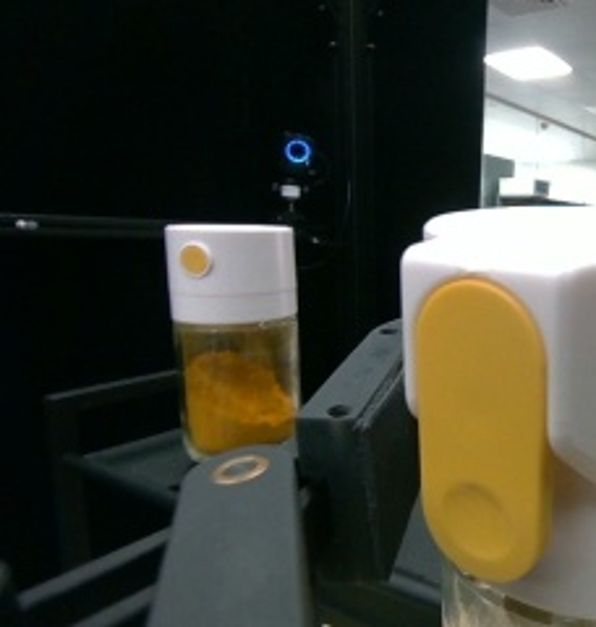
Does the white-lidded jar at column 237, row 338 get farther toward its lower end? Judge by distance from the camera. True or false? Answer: true
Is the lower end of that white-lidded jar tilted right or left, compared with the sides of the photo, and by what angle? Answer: right by 3 degrees
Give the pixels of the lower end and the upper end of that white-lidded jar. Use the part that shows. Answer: column 242, row 452 and column 232, row 224
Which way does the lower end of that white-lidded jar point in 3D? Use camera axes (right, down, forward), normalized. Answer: x=0.02, y=0.98, z=0.22
